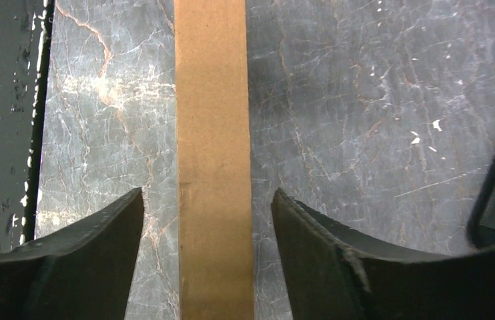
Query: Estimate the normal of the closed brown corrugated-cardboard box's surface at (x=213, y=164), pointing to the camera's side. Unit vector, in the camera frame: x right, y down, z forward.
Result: (0.18, -0.05, -0.98)
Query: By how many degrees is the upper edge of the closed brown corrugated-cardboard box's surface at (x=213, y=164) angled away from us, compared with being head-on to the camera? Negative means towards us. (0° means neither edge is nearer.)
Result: 2
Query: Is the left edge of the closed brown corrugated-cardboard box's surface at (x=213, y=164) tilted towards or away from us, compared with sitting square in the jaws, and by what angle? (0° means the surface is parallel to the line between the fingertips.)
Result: towards us by 3°
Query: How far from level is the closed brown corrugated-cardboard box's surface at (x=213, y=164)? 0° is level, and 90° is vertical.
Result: 1°
